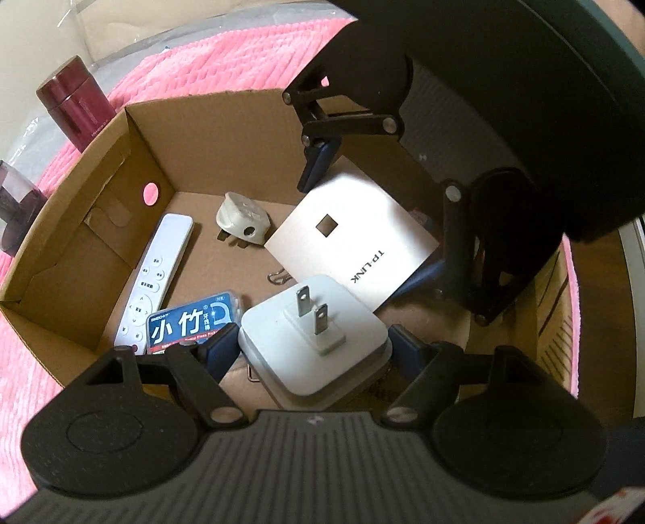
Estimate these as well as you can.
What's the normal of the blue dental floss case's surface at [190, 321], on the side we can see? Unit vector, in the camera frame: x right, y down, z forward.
(-0.10, -0.56, -0.82)
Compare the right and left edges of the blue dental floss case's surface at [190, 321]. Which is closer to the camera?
The right edge.
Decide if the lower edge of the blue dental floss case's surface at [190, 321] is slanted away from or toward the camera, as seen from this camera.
Toward the camera.
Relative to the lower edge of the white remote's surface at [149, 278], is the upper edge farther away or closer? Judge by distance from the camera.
Farther away.
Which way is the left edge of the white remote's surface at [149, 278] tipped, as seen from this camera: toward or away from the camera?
Away from the camera.
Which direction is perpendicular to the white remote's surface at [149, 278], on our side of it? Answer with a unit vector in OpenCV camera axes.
(-0.07, -0.41, -0.91)
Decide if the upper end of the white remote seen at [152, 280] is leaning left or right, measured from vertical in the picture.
Right.
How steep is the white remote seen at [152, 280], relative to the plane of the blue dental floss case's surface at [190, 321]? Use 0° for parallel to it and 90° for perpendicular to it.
9 deg.
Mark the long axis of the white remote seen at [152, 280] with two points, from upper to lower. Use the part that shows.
[184, 213] and [125, 349]
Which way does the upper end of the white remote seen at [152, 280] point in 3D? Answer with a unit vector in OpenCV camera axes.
(0.28, -0.88, 0.37)
